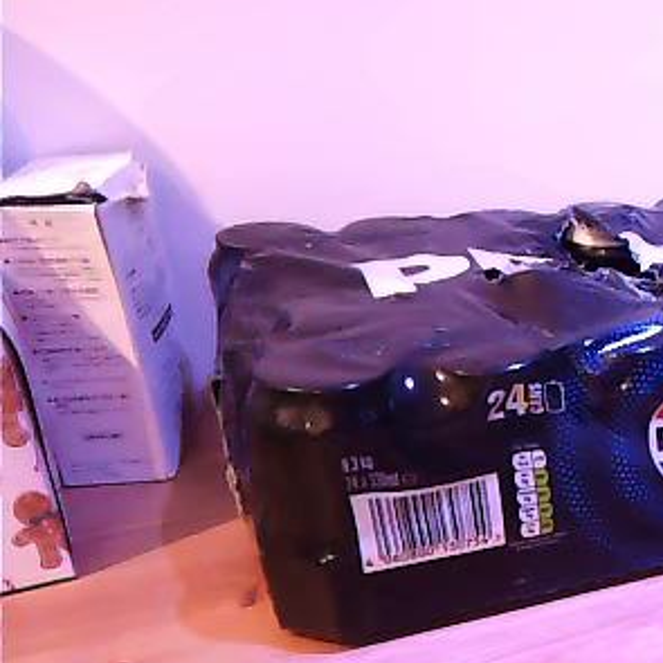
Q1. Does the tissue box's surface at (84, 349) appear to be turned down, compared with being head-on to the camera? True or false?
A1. True

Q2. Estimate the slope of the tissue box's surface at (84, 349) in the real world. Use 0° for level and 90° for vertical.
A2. 88 degrees

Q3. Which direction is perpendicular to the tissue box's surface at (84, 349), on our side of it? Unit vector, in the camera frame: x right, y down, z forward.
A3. (-0.04, 0.38, -0.93)

